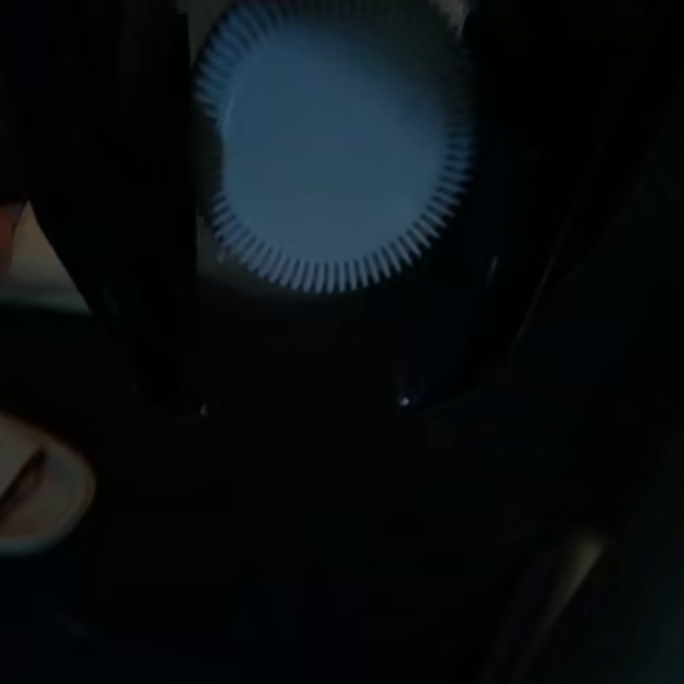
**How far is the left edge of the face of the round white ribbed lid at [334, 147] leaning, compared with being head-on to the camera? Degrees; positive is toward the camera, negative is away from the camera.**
-2

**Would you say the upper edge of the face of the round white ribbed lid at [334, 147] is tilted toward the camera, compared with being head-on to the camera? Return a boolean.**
true

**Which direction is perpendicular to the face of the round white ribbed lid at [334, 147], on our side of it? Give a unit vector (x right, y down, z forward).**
x=-0.02, y=0.42, z=-0.91

